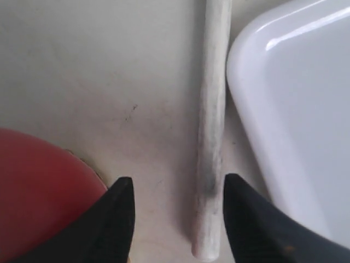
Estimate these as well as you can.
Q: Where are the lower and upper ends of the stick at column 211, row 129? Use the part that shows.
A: column 204, row 261 and column 218, row 0
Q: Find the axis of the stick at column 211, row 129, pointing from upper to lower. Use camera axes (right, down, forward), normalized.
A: x=-0.07, y=1.00, z=-0.06
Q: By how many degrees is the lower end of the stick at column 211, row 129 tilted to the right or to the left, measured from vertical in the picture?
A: 3 degrees left
